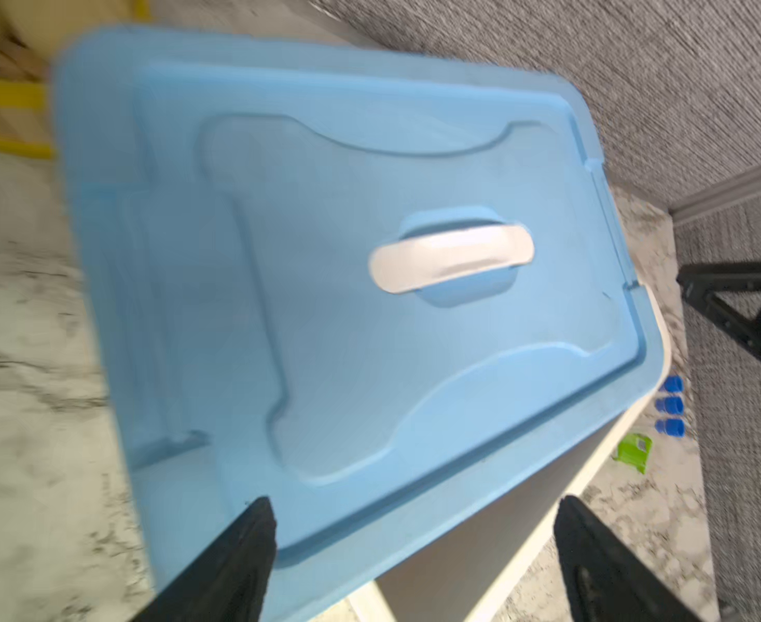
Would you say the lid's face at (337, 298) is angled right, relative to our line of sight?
yes
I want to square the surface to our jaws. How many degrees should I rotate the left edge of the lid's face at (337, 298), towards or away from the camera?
turn it 26° away from the camera
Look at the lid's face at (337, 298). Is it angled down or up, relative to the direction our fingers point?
up
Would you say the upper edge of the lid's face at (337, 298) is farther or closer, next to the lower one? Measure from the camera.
farther
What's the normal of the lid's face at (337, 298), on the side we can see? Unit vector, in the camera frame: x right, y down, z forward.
(0.37, -0.21, -0.91)
